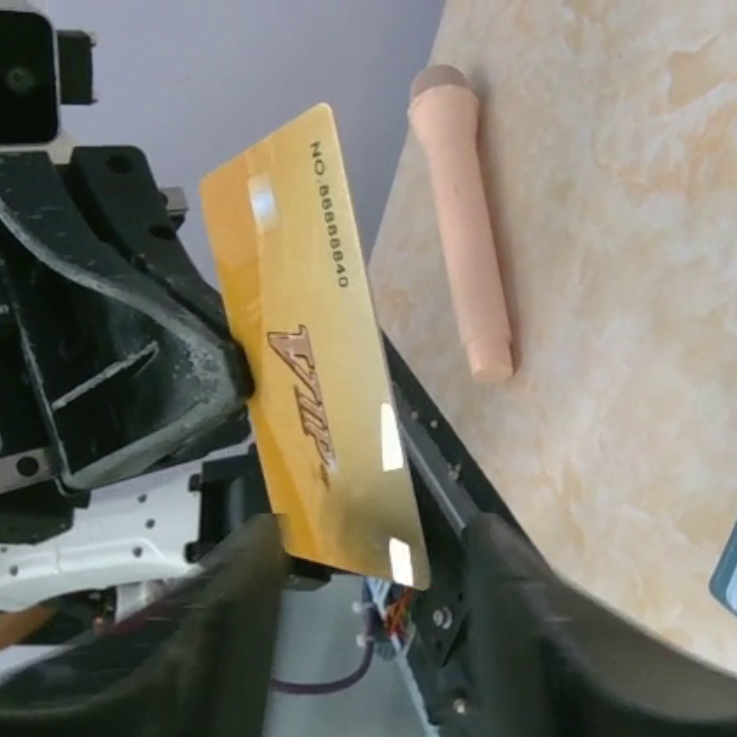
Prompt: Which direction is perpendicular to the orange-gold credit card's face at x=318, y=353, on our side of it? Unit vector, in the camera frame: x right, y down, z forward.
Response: [-0.74, 0.12, -0.66]

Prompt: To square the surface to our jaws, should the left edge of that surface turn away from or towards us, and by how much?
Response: Turn it towards us by 46 degrees.

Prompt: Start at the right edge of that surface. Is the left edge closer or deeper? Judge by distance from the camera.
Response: Deeper.

